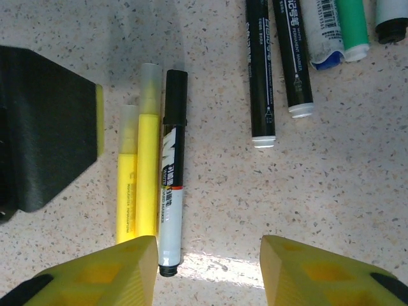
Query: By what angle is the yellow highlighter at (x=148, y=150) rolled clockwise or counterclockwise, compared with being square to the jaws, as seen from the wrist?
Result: Clockwise by 4 deg
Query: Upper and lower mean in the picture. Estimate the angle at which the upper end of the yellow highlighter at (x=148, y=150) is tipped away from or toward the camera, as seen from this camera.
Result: Toward the camera by 3 deg
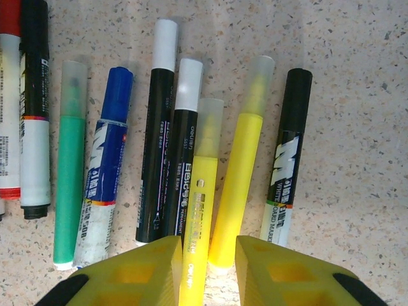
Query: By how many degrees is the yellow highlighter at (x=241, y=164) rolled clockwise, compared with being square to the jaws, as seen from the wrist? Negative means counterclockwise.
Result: 14
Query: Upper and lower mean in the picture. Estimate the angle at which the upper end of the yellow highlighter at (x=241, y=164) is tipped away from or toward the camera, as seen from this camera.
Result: Toward the camera by 1 deg
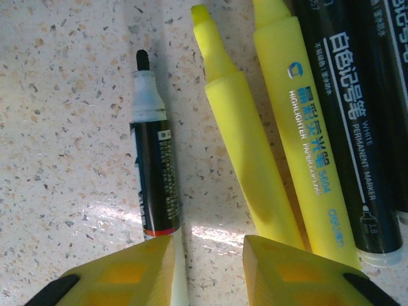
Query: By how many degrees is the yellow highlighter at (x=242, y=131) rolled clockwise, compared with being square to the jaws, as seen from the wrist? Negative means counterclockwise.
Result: -21
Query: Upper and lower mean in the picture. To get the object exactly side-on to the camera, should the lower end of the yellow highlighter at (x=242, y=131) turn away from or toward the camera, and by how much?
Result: Turn it toward the camera by 7 deg
